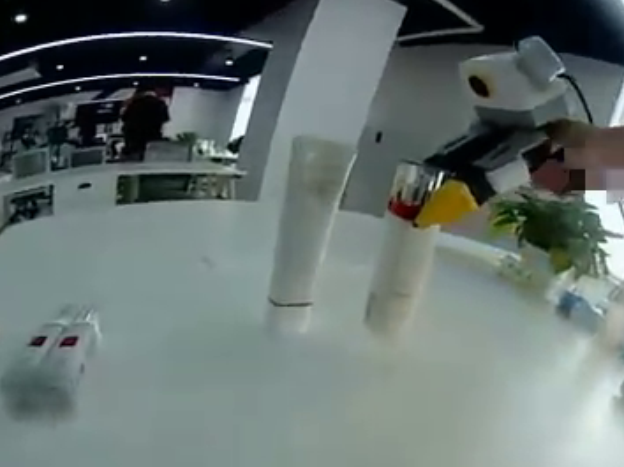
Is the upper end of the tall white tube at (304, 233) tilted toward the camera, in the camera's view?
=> Yes.
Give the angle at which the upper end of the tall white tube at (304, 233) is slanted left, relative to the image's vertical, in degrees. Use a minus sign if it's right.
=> -13
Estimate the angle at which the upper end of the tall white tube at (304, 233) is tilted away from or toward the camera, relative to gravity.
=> Away from the camera by 1 degree.
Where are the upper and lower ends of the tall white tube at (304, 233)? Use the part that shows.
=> (328, 139) and (285, 330)
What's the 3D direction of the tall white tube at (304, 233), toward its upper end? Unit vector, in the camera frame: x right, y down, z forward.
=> x=0.20, y=-0.96, z=-0.19
